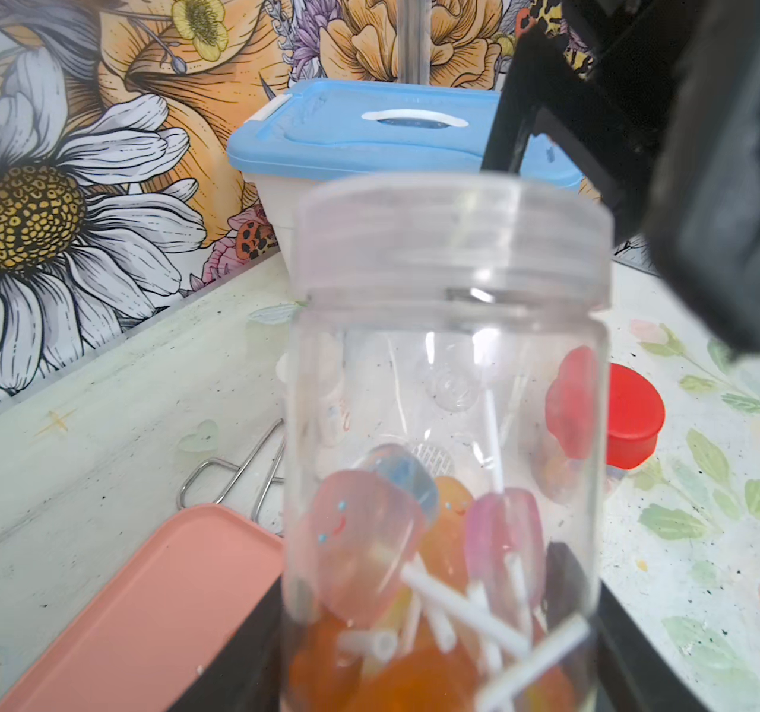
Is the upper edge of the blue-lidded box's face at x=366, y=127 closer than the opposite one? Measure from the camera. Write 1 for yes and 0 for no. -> 0
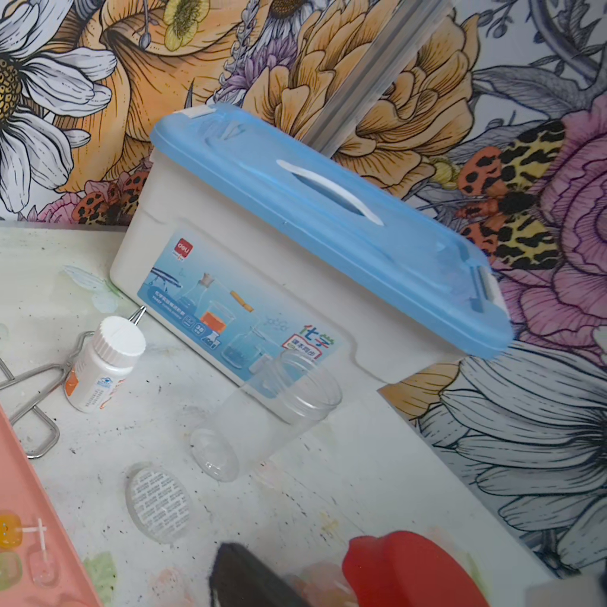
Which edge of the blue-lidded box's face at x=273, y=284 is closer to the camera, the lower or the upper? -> the upper edge
